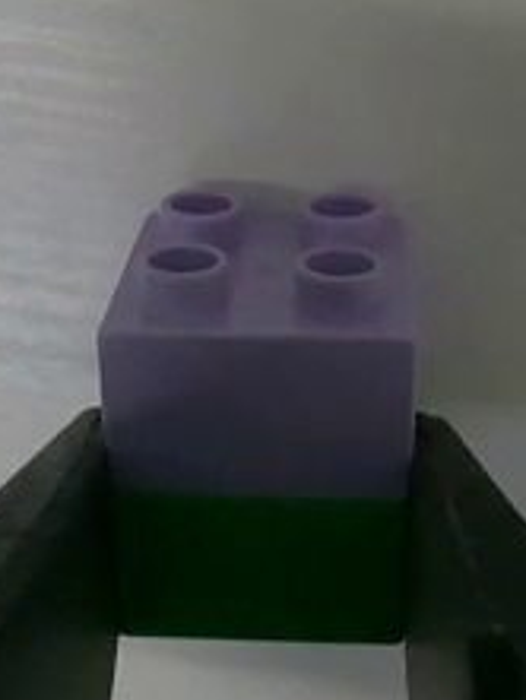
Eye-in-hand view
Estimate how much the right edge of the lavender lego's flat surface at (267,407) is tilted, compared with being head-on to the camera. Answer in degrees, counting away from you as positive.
-4
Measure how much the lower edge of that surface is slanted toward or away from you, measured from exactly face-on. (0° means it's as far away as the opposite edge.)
away by 30°
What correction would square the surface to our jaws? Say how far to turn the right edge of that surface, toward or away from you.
turn it away from me by 1°
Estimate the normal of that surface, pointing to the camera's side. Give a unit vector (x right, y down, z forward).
x=-0.07, y=0.46, z=-0.89
